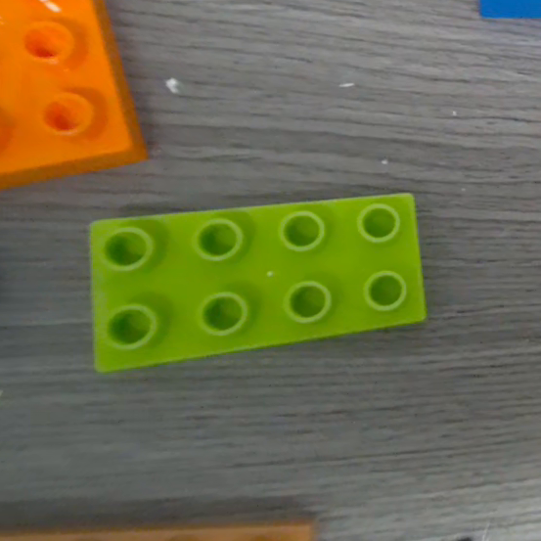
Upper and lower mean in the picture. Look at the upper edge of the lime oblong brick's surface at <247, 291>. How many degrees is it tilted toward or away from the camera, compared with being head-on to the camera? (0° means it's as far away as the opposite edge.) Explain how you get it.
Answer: Normal (right, down, forward): [-0.21, -0.14, -0.97]
Result: Away by 7 degrees.
